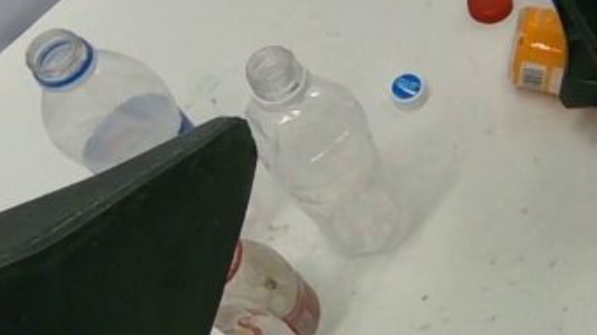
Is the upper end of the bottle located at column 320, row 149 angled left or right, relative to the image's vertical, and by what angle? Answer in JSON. {"direction": "left", "degrees": 33}
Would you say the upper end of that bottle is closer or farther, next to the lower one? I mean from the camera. closer
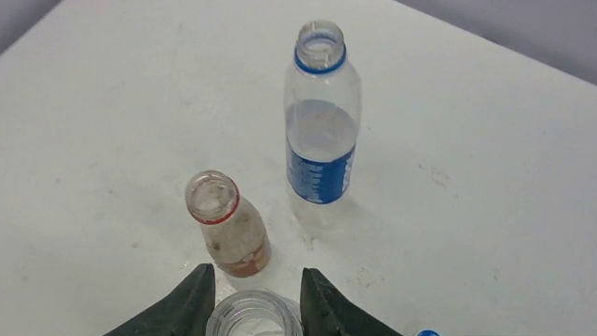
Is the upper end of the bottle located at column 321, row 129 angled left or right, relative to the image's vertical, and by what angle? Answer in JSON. {"direction": "right", "degrees": 3}
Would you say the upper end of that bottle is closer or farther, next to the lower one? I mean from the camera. closer
